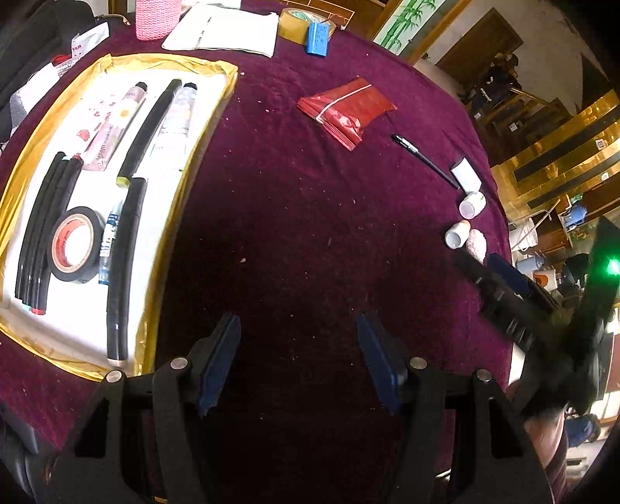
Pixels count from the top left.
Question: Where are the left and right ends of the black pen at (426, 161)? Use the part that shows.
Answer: (392, 134) and (458, 189)

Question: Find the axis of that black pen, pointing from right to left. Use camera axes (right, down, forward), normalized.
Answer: (-0.88, -0.41, -0.25)

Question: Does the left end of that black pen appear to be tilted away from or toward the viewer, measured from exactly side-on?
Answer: Toward.

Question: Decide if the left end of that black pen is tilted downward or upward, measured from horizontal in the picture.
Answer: Up.

